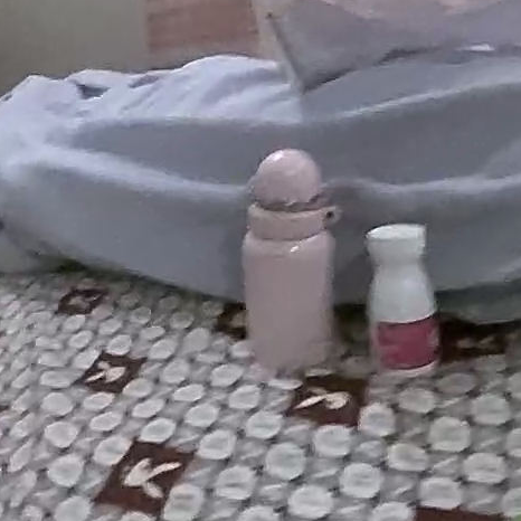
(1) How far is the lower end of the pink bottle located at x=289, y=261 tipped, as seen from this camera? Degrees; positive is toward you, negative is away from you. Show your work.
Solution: Ends: lower x=290, y=373; upper x=292, y=150
Axis, upper to lower (right, down, forward): [0.02, 0.97, 0.24]
Result: -15
